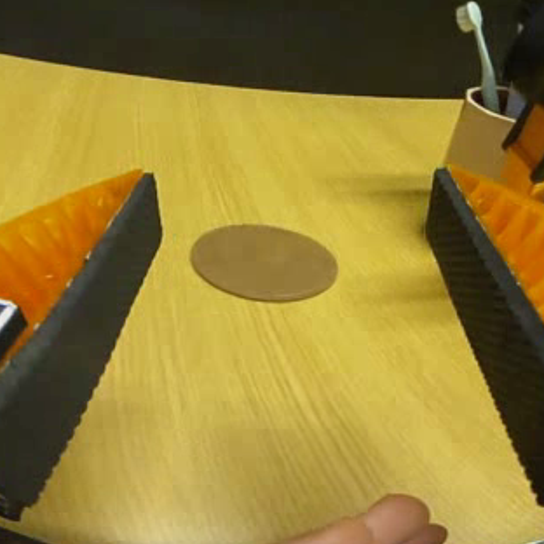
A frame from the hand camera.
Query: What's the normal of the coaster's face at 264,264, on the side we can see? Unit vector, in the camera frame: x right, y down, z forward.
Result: x=0.18, y=-0.74, z=-0.65
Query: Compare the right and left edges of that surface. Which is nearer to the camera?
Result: left
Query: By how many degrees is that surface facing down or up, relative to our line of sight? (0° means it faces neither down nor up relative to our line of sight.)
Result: 50 degrees up
